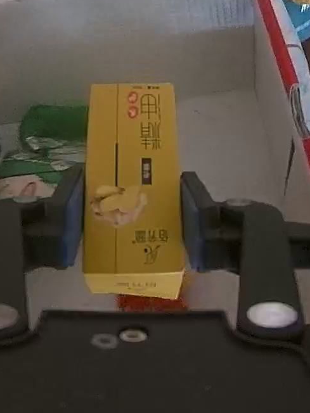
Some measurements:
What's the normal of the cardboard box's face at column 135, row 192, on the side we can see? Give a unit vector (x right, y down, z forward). x=0.03, y=-0.28, z=-0.96
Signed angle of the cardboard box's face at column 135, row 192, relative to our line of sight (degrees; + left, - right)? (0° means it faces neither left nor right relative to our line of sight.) 0
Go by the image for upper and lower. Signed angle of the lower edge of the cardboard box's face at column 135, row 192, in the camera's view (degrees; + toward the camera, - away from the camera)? 18
